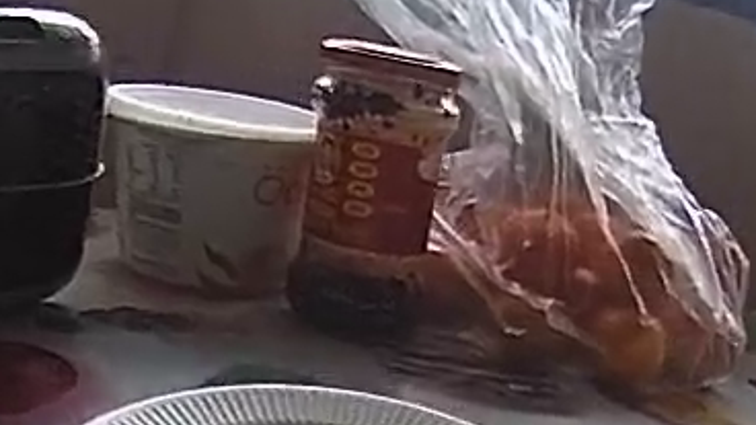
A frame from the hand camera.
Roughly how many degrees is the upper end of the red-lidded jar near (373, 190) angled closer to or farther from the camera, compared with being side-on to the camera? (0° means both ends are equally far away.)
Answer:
10° closer.
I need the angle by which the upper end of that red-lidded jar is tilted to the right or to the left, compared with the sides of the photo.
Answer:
9° right.
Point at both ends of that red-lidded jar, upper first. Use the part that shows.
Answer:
(394, 46) and (349, 333)
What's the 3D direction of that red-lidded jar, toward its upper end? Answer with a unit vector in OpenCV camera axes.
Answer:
x=0.17, y=-0.97, z=-0.19
